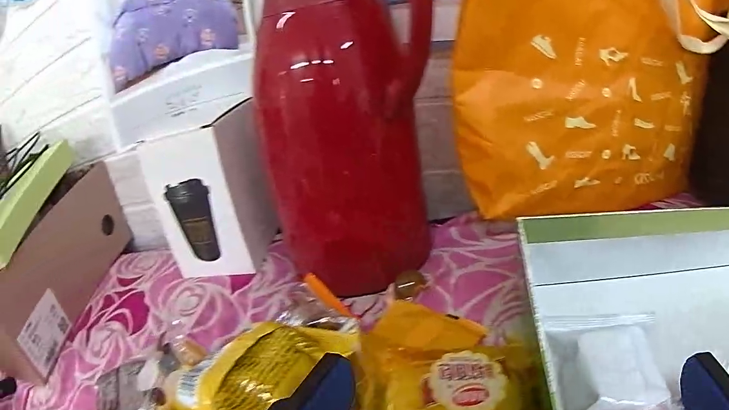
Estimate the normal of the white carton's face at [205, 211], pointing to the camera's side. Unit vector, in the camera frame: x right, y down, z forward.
(-0.12, 0.47, -0.87)
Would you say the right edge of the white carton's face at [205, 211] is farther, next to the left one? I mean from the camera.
Nope.
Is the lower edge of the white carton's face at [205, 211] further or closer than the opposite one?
Further.
